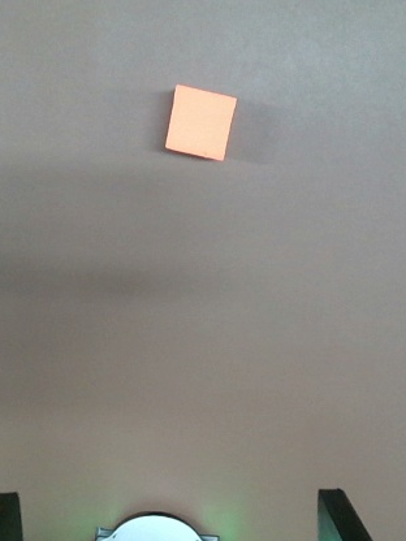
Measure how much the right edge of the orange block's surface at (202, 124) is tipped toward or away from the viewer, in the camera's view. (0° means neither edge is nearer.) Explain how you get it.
Normal (right, down, forward): [-0.06, 0.34, -0.94]
Result: 4 degrees toward the viewer
